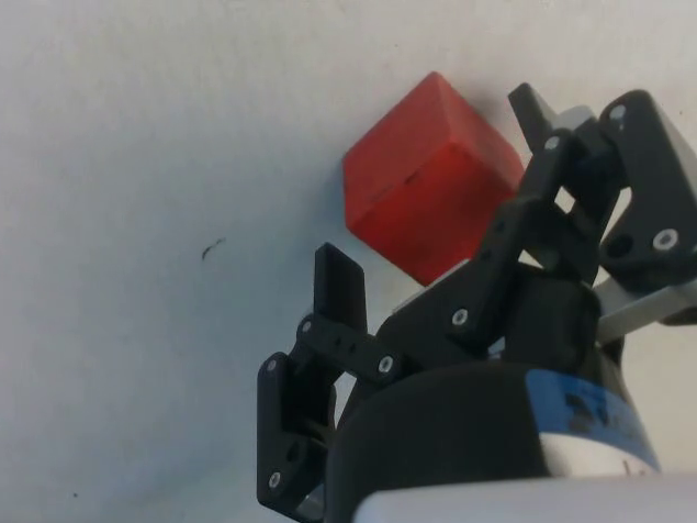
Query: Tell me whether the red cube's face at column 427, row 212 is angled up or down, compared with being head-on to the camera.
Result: Down.
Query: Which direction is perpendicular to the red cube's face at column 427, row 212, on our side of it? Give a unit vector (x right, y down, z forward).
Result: x=-0.02, y=0.62, z=-0.78
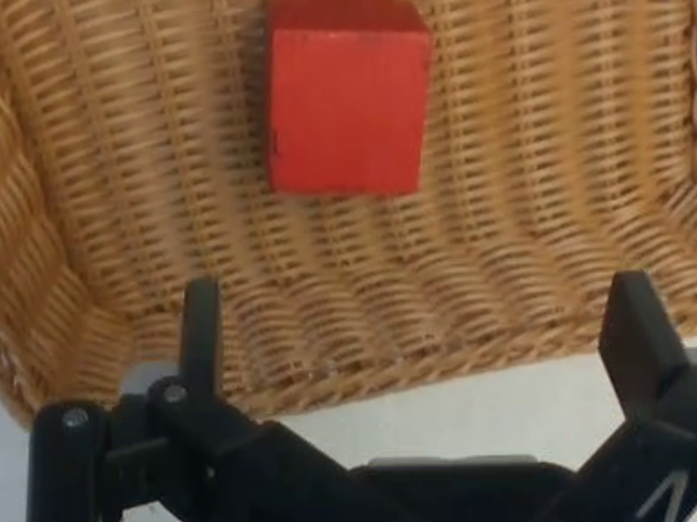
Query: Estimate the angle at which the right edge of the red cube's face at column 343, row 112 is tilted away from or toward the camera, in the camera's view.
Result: Away by 7 deg.
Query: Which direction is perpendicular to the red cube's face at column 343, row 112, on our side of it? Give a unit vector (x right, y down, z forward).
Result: x=0.12, y=0.35, z=-0.93
